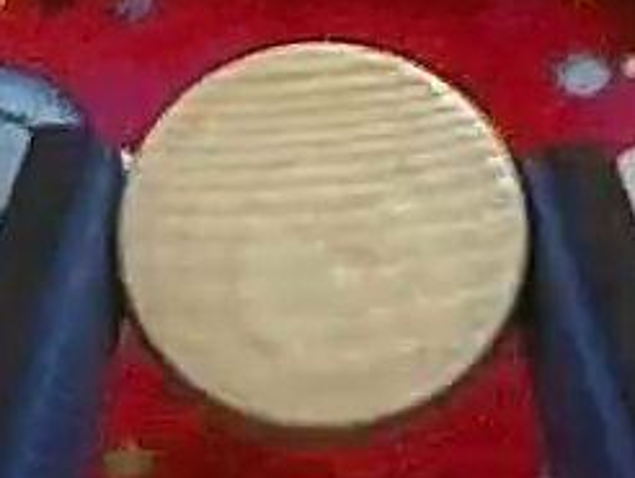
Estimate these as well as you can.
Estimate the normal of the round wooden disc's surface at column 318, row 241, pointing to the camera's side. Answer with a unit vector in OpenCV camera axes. [0.00, -0.30, -0.95]
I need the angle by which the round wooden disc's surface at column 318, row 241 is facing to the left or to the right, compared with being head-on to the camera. 0°
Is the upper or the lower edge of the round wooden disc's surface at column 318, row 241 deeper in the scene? upper
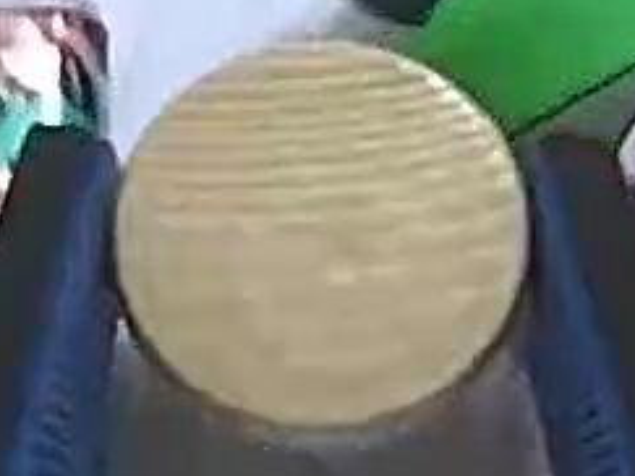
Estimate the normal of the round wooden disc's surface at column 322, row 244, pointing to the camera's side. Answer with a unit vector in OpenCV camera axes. [0.01, -0.19, -0.98]
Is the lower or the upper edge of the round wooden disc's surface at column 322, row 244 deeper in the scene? upper
